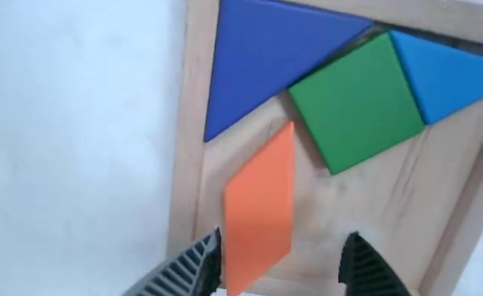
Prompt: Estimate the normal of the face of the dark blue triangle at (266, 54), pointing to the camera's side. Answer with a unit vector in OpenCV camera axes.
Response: x=-0.06, y=0.29, z=-0.96

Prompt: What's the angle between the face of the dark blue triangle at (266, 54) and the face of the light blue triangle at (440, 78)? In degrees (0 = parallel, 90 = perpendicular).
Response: 0 deg.

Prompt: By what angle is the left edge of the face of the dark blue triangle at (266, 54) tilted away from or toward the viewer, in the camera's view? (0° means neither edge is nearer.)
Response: 0 deg.

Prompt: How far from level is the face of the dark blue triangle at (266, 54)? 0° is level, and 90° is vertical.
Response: 2 deg.

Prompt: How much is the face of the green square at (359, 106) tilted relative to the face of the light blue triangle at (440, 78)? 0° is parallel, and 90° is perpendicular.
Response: 2 deg.

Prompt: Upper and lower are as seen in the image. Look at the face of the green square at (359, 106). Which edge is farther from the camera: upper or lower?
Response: Lower.

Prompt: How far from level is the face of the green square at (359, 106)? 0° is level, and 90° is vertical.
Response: 2 deg.

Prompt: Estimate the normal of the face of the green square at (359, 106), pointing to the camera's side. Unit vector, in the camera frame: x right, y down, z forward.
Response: x=-0.04, y=0.32, z=-0.95

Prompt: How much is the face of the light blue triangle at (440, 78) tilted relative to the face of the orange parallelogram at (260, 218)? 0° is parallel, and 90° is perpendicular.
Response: 5 deg.

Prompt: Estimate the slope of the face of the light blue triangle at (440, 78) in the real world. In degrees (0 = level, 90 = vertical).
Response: 2 deg.

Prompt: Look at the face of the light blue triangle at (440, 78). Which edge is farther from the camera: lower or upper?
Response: Lower.

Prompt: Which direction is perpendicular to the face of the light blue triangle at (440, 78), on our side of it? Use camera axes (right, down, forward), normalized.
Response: x=-0.06, y=0.30, z=-0.95

